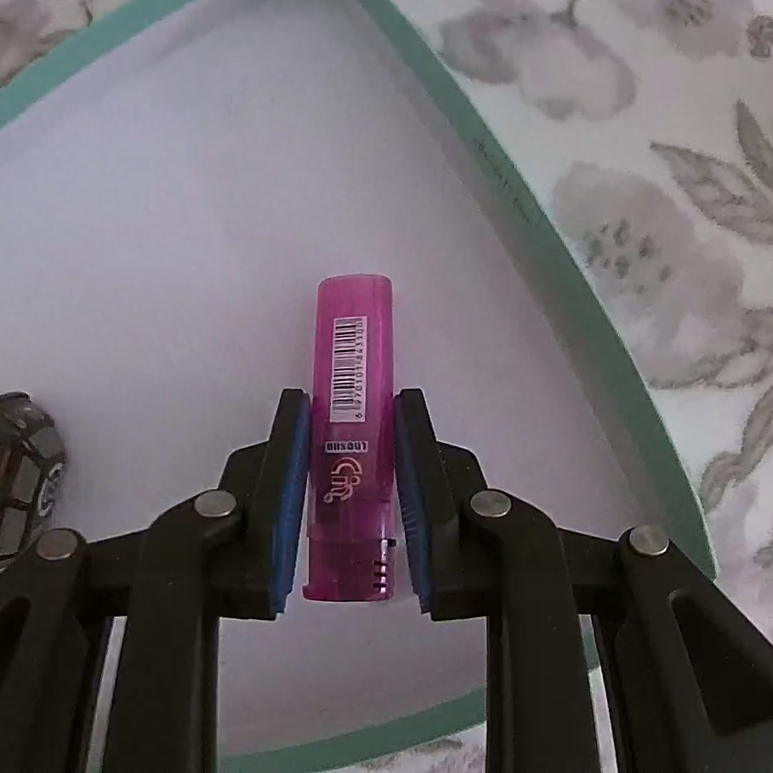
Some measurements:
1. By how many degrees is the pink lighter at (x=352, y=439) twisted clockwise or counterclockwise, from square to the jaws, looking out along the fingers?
0°
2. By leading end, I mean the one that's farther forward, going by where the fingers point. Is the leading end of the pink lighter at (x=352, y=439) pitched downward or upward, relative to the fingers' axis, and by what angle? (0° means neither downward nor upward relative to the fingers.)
up by 51°
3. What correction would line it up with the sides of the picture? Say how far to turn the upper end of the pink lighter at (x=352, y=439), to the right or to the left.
0°
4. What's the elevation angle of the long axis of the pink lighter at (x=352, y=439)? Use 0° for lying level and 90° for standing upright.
9°
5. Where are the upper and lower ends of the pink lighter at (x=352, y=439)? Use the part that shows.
(x=352, y=275) and (x=352, y=601)
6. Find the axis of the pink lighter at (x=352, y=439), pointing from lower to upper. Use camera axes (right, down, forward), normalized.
(-0.02, -0.98, 0.19)
